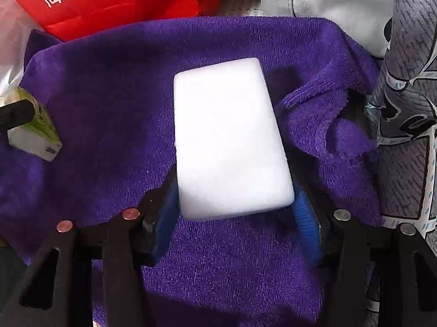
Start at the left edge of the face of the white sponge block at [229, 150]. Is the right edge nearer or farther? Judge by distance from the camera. Nearer
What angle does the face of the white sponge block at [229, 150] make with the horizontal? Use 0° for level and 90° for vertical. 3°
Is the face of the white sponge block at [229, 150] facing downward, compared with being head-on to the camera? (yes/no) No
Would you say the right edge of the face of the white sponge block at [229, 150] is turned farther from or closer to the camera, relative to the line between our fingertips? Closer to the camera
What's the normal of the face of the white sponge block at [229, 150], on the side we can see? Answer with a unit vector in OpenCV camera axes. (-0.26, -0.25, -0.93)
